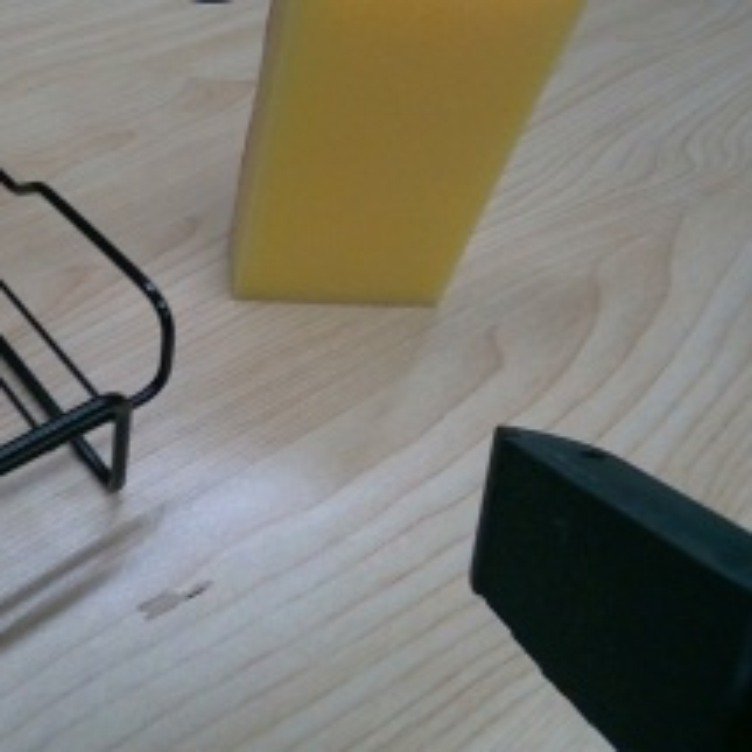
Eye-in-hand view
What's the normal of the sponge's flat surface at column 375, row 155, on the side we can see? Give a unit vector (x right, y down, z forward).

(0.19, 0.76, -0.62)

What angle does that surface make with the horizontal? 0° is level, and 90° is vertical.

89°

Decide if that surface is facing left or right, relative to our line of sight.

Right

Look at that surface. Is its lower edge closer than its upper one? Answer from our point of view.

No

